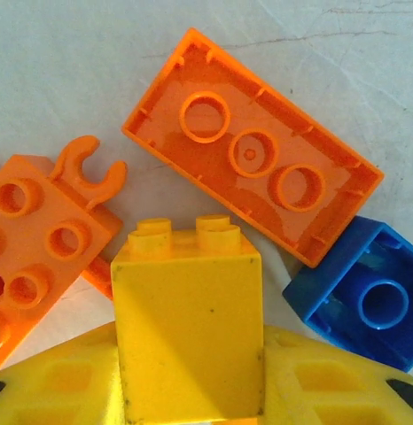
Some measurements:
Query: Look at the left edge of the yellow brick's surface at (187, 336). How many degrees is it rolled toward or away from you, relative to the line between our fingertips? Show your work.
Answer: Normal (right, down, forward): (0.08, 0.08, -0.99)
Line between the fingertips: (1.00, -0.01, 0.04)
Result: Toward me by 2 deg
